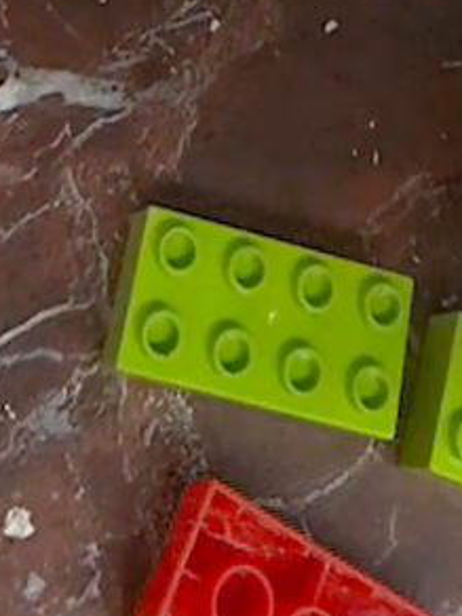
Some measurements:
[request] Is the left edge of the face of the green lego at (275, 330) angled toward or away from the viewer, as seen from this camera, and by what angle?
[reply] 17 degrees toward the viewer
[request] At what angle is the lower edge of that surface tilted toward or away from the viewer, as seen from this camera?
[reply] 2 degrees toward the viewer
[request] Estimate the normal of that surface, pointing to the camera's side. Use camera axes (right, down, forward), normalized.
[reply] x=0.26, y=-0.04, z=-0.97
